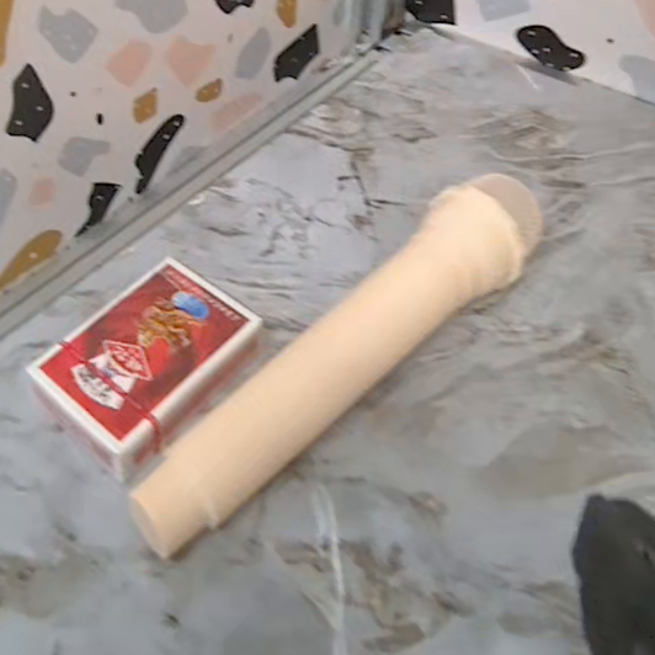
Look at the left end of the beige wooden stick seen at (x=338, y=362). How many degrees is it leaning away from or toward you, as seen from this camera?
Toward by 31°.
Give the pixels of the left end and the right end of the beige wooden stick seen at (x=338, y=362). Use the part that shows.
(x=144, y=538) and (x=528, y=190)
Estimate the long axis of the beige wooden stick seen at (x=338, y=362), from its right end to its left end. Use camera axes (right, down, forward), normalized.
x=-0.68, y=0.55, z=-0.49
